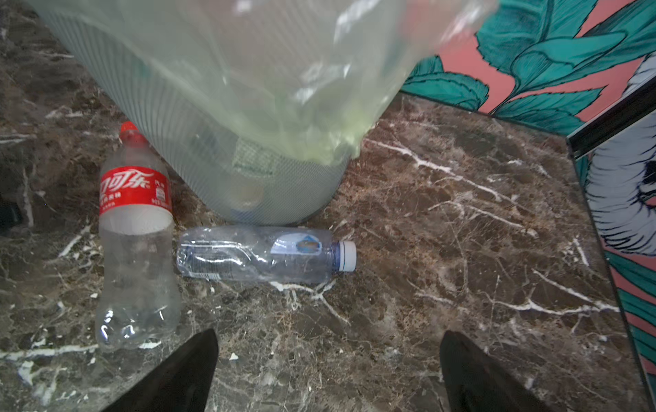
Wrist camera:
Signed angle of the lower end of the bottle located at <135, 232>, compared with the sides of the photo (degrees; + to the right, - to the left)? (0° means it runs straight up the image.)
0
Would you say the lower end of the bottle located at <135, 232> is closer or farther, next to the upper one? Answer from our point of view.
closer
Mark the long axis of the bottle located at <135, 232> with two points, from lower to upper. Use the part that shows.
<136, 346> and <135, 123>
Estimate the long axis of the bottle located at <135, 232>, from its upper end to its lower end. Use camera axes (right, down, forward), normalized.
(0.26, 0.91, -0.33)
